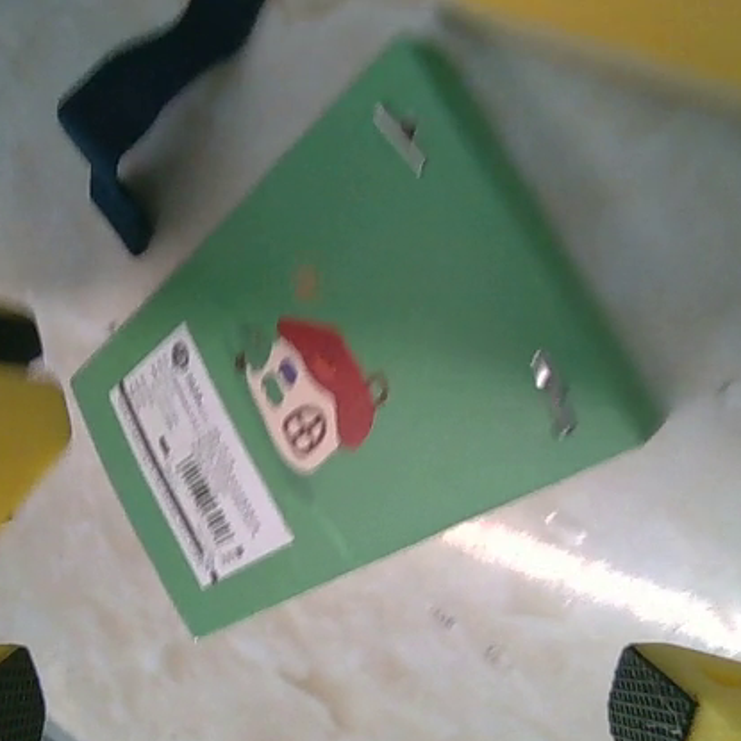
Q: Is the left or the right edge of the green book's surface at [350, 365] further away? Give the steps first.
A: Normal (right, down, forward): (-0.54, 0.15, -0.83)
Result: Left
